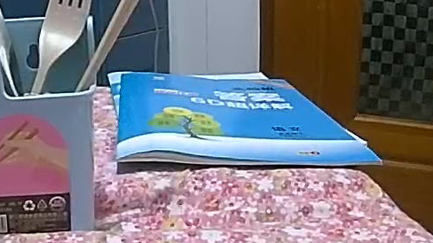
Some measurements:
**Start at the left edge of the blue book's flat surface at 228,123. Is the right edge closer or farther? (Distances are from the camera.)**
farther

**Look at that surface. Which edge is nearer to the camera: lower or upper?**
lower

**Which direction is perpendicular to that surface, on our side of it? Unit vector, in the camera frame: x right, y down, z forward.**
x=0.10, y=-0.96, z=-0.26

